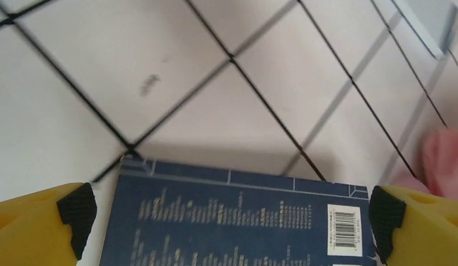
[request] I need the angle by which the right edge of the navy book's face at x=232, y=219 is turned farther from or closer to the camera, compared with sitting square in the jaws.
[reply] Farther from the camera by 21°
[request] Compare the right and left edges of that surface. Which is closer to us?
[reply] The left edge
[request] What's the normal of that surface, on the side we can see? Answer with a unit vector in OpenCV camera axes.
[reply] (0.35, -0.13, -0.93)
